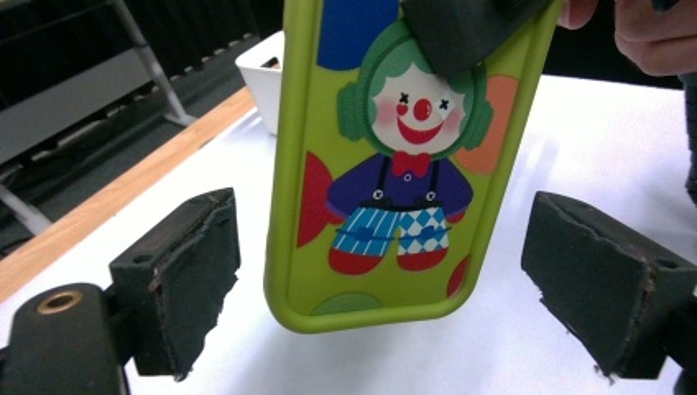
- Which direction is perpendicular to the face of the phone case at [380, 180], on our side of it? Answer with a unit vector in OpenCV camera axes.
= [0.32, 0.36, -0.88]
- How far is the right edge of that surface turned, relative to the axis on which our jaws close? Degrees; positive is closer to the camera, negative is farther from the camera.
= -18
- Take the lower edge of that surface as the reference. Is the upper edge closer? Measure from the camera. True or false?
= true
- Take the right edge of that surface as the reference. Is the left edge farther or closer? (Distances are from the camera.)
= closer
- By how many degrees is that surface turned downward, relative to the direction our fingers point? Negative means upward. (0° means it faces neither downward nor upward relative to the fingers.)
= 5
